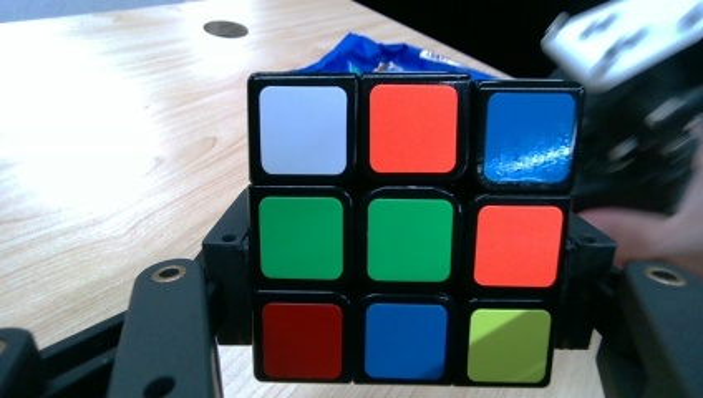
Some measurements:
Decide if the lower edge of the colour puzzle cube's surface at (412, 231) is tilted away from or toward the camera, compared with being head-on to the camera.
away
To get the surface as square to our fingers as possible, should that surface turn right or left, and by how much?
turn it 3 degrees right
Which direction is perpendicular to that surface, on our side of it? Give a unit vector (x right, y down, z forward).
(-0.05, 0.13, -0.99)
